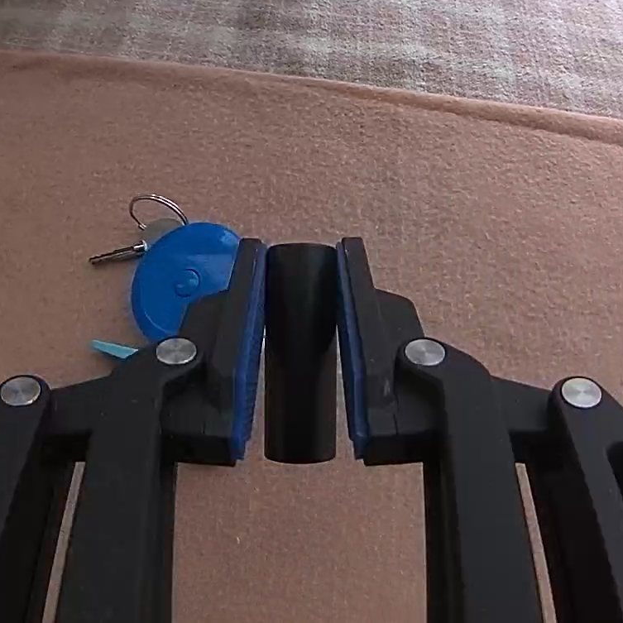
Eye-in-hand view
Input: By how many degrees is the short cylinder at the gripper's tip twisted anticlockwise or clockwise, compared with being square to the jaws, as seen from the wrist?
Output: 2 degrees anticlockwise
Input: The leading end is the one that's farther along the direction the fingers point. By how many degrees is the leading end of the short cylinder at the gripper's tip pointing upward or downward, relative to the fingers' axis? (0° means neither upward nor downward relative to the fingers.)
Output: 57 degrees up
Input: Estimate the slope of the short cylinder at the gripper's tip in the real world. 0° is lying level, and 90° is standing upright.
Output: 15 degrees
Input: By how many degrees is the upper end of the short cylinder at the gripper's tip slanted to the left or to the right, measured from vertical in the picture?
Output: 1 degree left
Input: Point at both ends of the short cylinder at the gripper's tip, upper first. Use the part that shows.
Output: column 296, row 243 and column 301, row 463
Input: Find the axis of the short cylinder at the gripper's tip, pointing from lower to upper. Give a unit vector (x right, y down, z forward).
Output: x=-0.02, y=-1.00, z=-0.06
